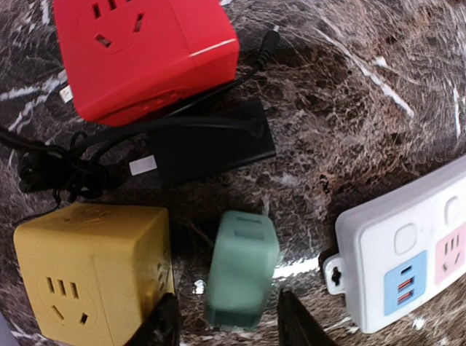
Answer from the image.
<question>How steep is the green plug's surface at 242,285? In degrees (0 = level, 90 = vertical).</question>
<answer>4°</answer>
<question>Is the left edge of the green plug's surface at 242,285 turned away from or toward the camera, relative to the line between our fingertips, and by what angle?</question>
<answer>1° toward</answer>
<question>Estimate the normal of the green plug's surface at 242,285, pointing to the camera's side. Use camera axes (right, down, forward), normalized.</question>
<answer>x=0.02, y=0.02, z=-1.00</answer>
